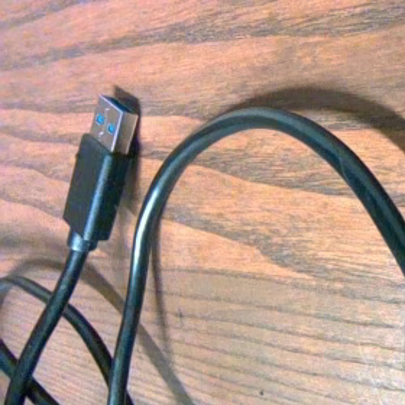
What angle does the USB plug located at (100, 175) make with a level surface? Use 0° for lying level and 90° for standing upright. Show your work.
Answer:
Ends: upper (118, 101); lower (81, 250)
Axis, lower to upper (right, down, forward): (0.28, -0.84, -0.47)
Up: (-0.82, 0.19, -0.53)
Result: 8 deg.
